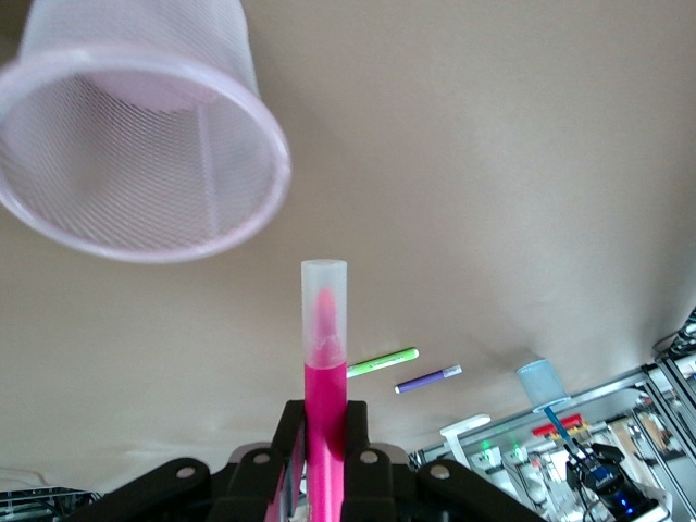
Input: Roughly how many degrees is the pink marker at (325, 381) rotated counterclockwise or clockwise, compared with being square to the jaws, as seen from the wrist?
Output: CW by 2 deg
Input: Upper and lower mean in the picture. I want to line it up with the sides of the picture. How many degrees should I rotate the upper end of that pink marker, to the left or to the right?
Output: 0 deg
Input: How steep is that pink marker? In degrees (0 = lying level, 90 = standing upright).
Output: 52 deg
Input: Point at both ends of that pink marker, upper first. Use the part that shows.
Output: (326, 260) and (324, 521)
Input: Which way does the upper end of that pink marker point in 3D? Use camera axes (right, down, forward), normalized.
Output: [0.01, -1.00, -0.04]
